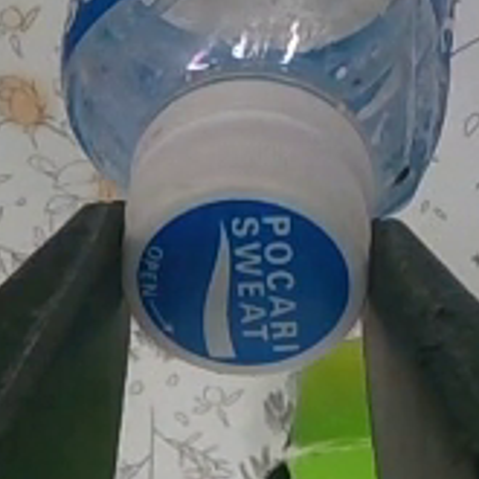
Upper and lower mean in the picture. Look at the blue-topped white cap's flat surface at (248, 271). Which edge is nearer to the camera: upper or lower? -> upper
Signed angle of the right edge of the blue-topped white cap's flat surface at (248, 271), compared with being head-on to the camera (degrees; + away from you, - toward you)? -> -4
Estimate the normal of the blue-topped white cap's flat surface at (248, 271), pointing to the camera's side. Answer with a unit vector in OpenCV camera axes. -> x=-0.07, y=0.60, z=-0.80
